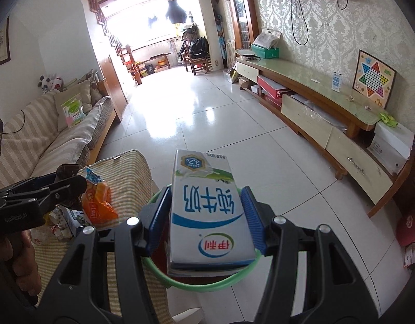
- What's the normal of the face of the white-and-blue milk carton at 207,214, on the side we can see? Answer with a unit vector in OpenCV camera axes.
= [0.19, -0.78, -0.60]
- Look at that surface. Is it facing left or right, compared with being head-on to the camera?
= Right
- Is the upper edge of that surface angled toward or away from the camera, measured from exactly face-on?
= Away
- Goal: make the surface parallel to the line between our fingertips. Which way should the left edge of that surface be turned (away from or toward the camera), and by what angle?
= Turn it 11 deg away from the camera
